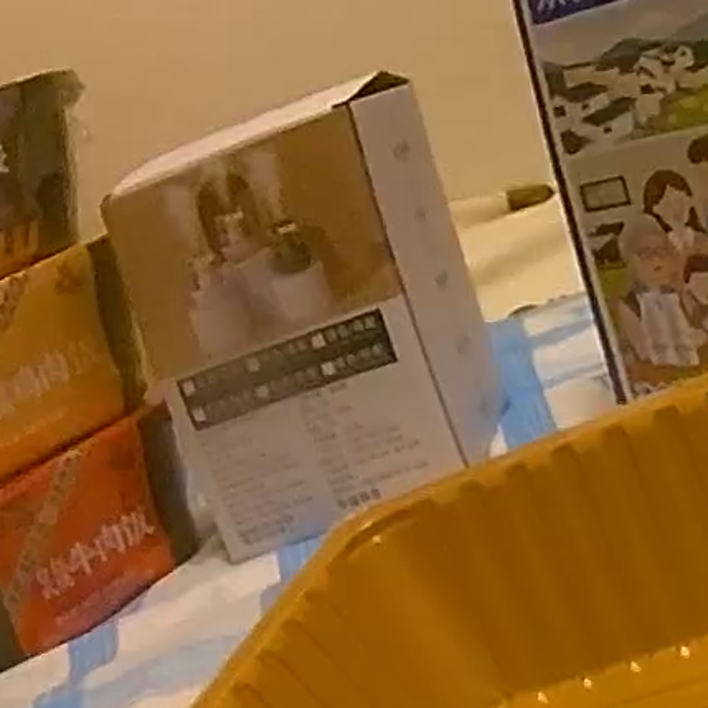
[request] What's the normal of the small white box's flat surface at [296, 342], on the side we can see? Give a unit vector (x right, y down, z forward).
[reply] (-0.26, 0.26, -0.93)
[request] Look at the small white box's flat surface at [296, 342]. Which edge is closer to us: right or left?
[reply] Right
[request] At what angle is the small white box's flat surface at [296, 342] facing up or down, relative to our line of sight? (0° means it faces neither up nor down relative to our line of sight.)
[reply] Down by 15 degrees
